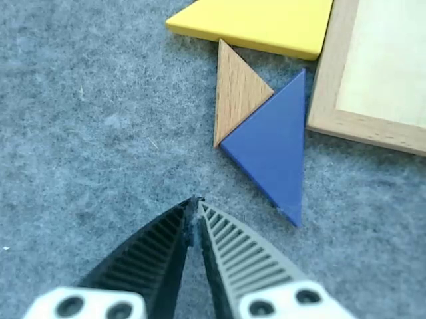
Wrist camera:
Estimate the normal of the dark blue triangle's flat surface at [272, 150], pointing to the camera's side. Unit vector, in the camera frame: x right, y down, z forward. x=-0.07, y=-0.10, z=-0.99
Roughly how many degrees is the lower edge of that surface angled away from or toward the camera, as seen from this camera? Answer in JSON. {"direction": "toward", "degrees": 7}
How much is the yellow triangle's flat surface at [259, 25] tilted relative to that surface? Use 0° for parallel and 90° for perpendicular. 2 degrees
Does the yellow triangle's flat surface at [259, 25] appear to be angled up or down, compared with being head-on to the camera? up
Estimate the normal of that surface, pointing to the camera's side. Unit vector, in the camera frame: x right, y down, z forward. x=-0.09, y=-0.07, z=-0.99
